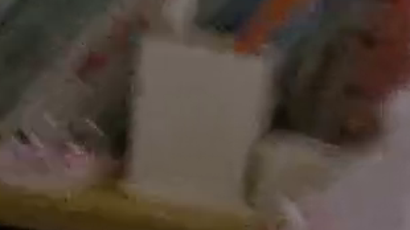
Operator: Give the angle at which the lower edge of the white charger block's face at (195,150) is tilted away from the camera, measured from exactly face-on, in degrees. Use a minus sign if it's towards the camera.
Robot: 11
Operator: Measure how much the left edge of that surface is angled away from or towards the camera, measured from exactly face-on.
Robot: Away by 17°
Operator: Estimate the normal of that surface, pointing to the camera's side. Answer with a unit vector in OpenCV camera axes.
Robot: (-0.28, 0.15, -0.95)
